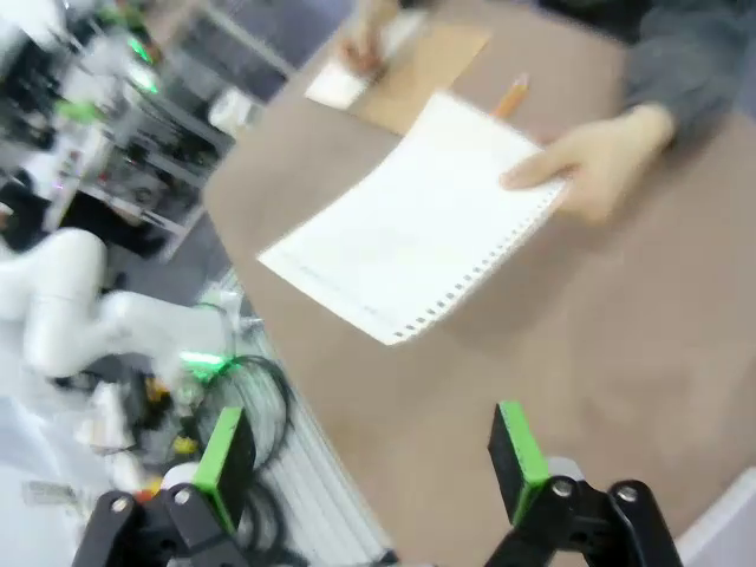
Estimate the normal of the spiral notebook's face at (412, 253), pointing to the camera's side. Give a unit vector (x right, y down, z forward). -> [-0.14, -0.64, -0.75]
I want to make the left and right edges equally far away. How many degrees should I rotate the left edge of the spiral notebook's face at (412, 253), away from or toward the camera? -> turn it 6° toward the camera
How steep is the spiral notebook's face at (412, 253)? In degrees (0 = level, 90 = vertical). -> 31°
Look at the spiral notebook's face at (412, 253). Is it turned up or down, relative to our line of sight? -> up
